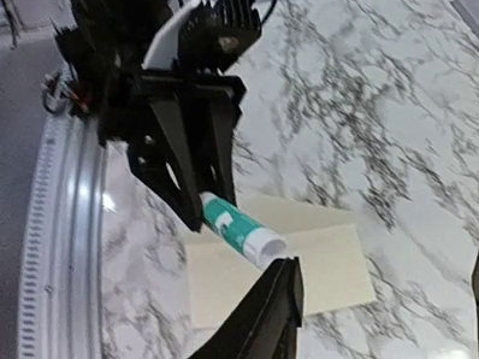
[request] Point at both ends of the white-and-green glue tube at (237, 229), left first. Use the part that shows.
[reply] (198, 197) and (278, 260)
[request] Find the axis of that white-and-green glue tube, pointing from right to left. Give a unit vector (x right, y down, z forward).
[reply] [-0.49, -0.31, 0.81]
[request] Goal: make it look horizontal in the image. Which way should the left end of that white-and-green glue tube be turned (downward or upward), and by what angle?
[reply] turn it 38 degrees down
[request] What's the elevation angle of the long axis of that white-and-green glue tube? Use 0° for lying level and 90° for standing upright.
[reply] 26 degrees
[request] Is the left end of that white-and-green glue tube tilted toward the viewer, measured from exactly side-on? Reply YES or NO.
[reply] NO
